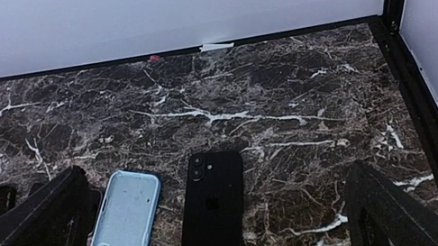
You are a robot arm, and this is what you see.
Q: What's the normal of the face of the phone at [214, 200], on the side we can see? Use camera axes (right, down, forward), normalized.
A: (-0.23, -0.51, -0.83)
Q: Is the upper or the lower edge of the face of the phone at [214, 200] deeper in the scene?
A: the upper edge
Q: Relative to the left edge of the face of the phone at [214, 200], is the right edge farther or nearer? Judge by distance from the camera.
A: nearer
